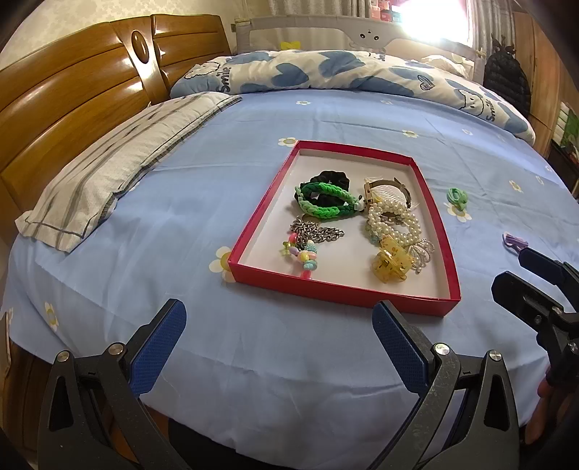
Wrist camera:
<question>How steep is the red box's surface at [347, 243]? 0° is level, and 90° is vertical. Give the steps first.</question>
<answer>Normal (right, down, forward): x=-0.03, y=-0.70, z=-0.71
Up: x=-0.03, y=-0.69, z=-0.72
Result: 1 deg</answer>
